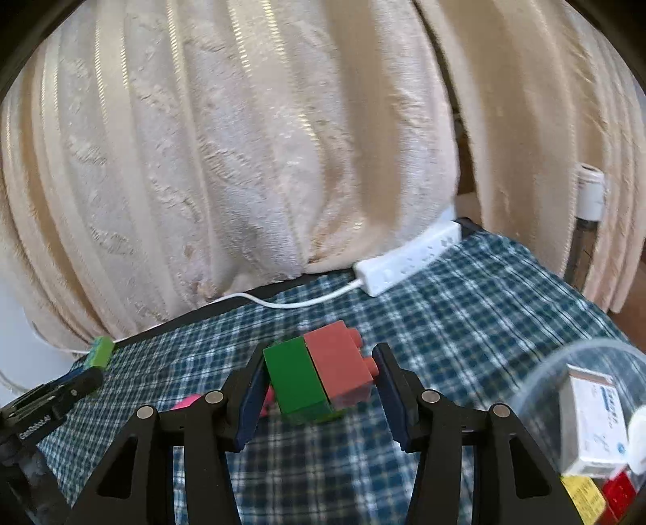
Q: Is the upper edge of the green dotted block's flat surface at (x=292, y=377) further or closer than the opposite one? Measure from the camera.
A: Further
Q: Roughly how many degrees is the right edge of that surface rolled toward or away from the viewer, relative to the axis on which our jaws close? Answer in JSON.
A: {"direction": "toward", "degrees": 6}
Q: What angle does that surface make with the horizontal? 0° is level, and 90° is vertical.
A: 21 degrees
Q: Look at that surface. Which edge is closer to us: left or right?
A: Right
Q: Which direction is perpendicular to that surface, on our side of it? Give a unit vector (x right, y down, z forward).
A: [-0.11, -0.69, -0.72]
